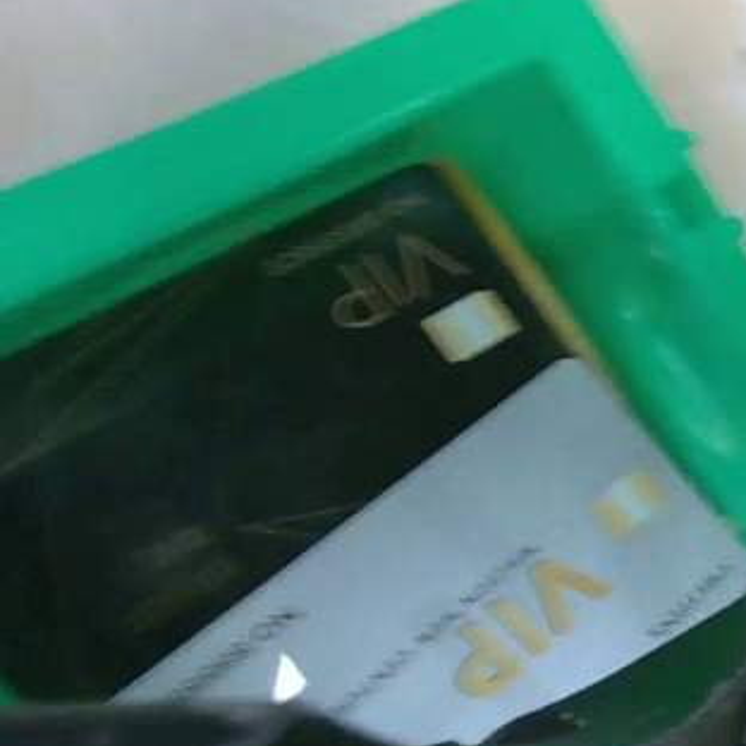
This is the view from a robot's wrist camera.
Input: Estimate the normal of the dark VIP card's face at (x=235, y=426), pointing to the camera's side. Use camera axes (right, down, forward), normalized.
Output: (0.04, -0.09, -1.00)
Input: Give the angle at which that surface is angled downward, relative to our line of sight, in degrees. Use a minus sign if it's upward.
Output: -2
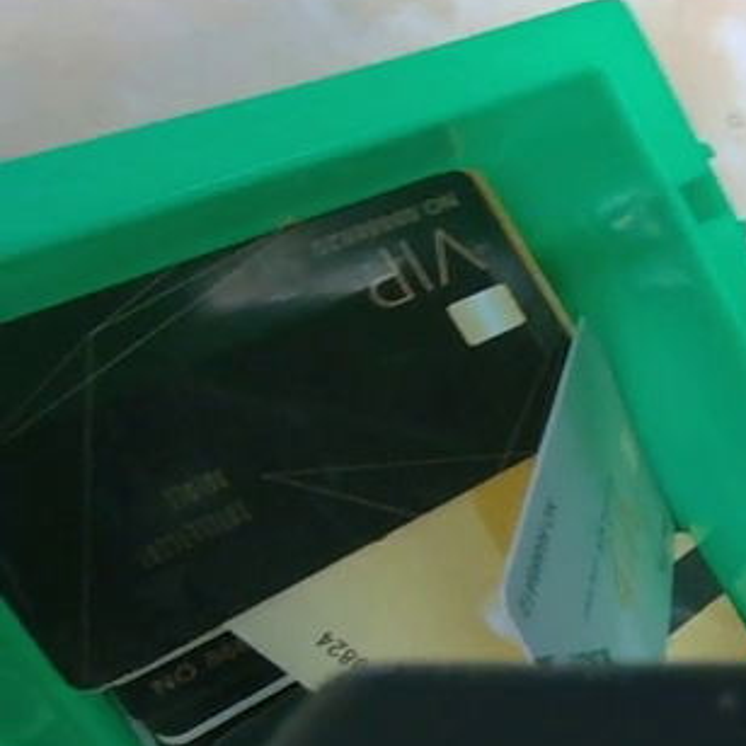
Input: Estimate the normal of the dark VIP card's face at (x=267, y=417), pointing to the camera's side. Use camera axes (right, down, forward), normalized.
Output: (0.13, -0.18, -0.98)
